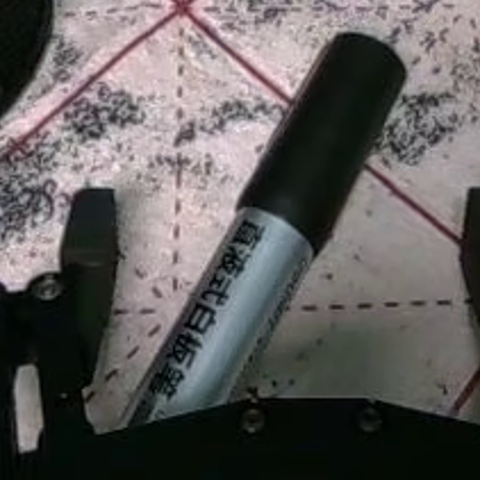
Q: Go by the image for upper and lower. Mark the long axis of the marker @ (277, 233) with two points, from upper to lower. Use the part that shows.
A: (382, 44) and (158, 446)
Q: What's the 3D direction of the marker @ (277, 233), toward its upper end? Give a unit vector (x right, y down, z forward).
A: [0.50, -0.82, 0.29]
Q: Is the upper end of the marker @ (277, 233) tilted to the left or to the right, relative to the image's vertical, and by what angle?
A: 29° to the right.
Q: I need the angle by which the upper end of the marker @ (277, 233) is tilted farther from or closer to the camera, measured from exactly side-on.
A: 20° farther from the camera.
